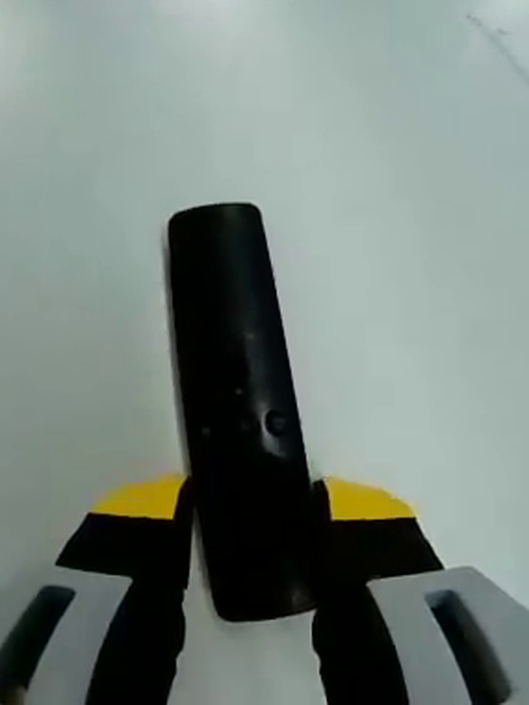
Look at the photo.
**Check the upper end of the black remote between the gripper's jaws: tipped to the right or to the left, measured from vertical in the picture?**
left

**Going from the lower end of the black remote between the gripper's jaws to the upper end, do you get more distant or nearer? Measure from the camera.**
more distant

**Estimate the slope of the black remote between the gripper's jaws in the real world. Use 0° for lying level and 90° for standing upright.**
4°

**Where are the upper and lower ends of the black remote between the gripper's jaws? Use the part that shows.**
(210, 205) and (274, 618)

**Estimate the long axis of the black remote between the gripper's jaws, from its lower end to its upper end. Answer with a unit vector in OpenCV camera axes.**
[-0.17, -0.94, 0.29]

